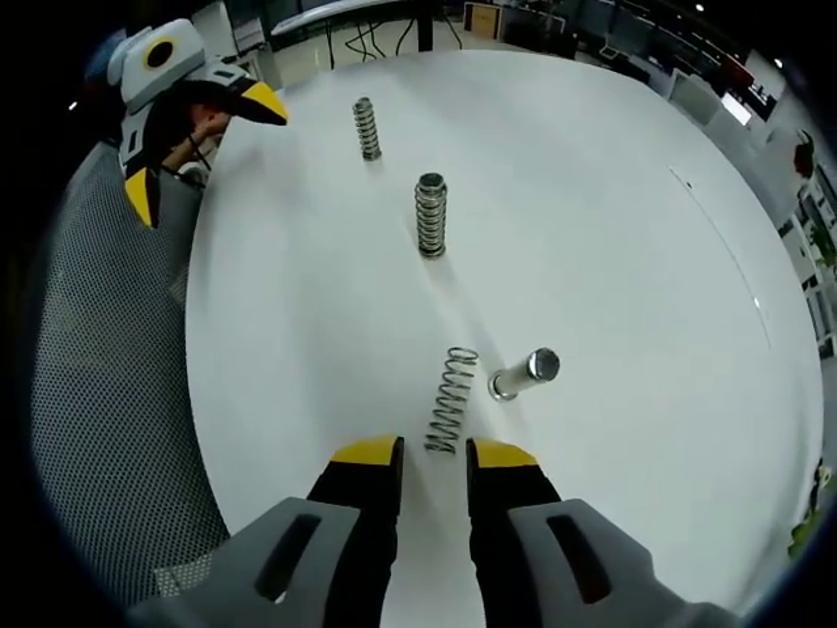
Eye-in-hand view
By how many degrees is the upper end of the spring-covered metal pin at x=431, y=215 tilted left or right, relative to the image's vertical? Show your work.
Ends: upper x=431, y=173; lower x=431, y=258
Result: 0°.
